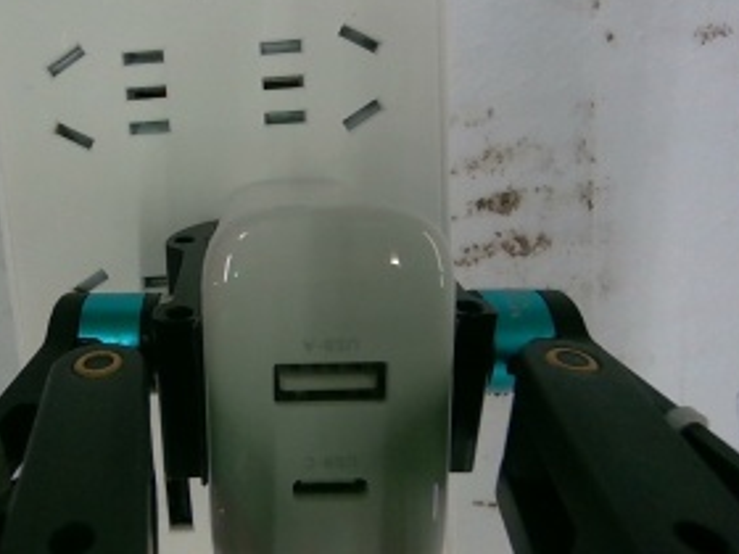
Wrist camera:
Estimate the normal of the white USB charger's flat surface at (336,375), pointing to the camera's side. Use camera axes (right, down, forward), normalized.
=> [0.18, 0.21, -0.96]
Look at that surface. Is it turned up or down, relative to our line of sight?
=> down
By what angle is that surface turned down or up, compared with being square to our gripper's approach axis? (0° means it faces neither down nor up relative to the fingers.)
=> 10 deg up
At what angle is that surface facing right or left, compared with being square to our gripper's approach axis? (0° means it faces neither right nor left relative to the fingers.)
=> 3 deg left
